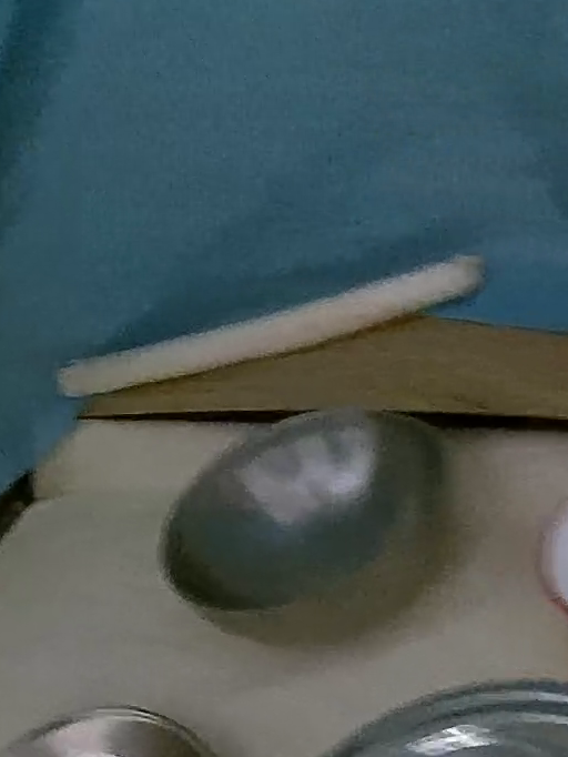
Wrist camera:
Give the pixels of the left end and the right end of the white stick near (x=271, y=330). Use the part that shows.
(x=62, y=398) and (x=486, y=282)

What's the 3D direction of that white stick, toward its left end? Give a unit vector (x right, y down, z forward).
(-0.89, 0.21, 0.39)

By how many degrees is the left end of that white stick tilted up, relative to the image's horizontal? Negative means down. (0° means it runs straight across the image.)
-15

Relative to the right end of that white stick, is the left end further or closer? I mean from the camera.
further

